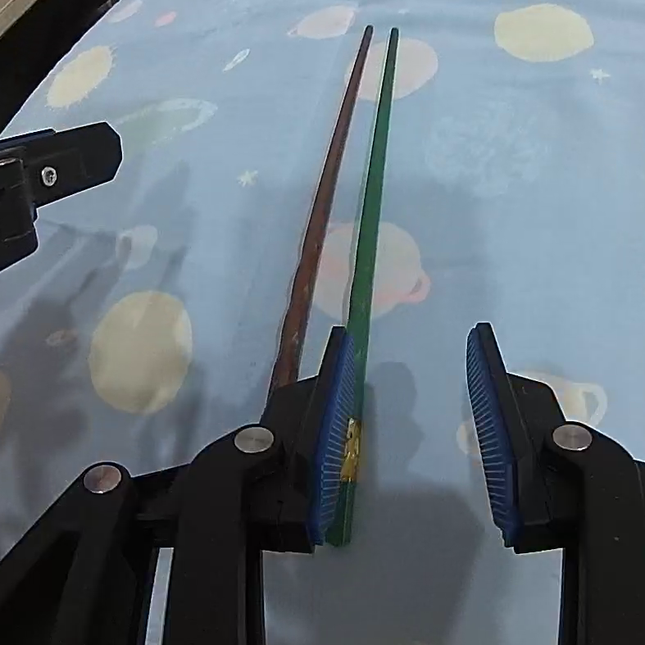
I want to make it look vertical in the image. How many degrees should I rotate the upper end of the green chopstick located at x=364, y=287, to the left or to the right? turn it to the left by 5 degrees
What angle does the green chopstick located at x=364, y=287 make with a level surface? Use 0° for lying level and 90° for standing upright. 1 degree
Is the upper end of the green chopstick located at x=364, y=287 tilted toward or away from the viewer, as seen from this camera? away from the viewer
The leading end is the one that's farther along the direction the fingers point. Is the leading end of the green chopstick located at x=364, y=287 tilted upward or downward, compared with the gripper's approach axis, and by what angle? upward by 40 degrees
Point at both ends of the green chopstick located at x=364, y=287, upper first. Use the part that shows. x=392, y=27 and x=344, y=546
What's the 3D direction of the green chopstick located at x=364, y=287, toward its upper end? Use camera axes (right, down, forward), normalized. (0.12, -0.91, 0.39)
